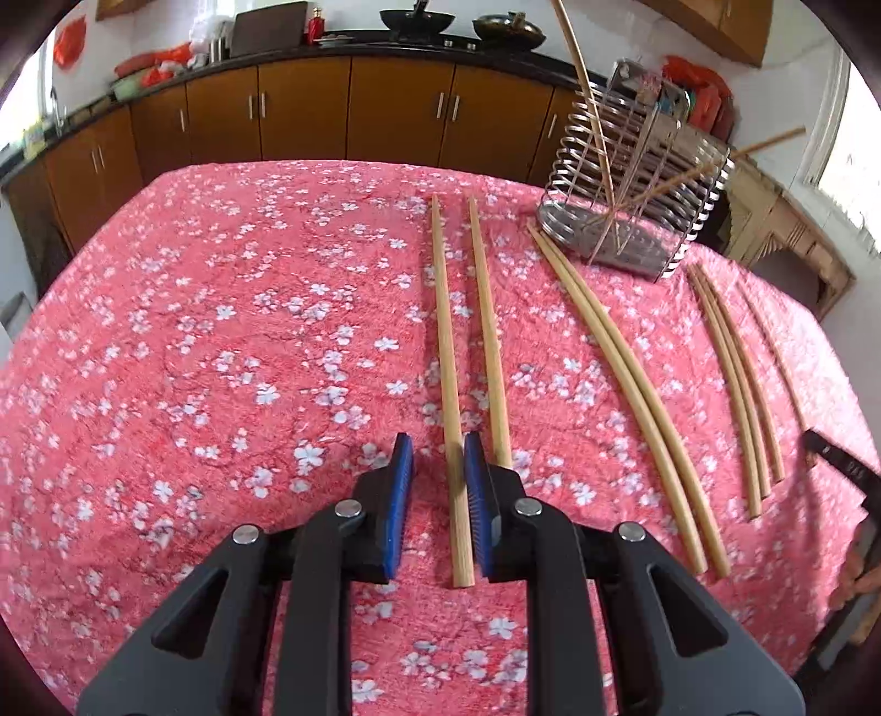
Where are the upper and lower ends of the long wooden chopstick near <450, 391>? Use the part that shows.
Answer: <433, 195> and <464, 587>
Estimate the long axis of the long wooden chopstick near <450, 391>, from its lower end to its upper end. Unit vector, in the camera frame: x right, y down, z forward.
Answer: [-0.05, -0.79, 0.61]
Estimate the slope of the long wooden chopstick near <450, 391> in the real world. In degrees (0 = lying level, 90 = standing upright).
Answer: 0 deg.
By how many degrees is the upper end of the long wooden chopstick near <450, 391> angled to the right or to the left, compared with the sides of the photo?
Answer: 5 deg to the left.
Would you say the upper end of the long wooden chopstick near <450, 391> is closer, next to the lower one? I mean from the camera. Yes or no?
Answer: No.
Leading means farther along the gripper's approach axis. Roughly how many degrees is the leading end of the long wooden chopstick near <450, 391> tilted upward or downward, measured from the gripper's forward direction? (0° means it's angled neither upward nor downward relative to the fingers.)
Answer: 37 deg upward.
